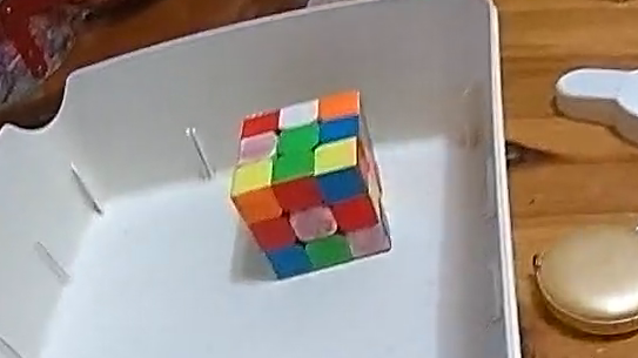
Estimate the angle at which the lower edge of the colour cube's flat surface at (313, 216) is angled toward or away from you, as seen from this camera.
away from me by 42 deg
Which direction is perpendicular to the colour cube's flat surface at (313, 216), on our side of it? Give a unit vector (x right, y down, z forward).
[0.00, 0.62, -0.78]
